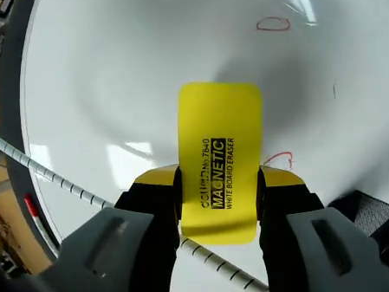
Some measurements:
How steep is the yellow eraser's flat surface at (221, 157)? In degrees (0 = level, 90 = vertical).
7 degrees
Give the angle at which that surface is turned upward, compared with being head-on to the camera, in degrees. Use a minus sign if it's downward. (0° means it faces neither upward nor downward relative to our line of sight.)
-11
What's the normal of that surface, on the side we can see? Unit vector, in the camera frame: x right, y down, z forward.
(-0.13, 0.13, -0.98)
